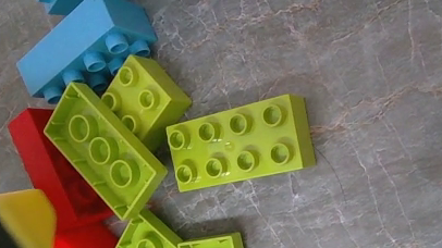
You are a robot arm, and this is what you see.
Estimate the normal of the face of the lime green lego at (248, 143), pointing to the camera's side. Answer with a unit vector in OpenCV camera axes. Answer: (-0.51, -0.04, -0.86)
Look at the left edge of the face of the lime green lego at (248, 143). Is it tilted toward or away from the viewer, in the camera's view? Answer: Away from the viewer.
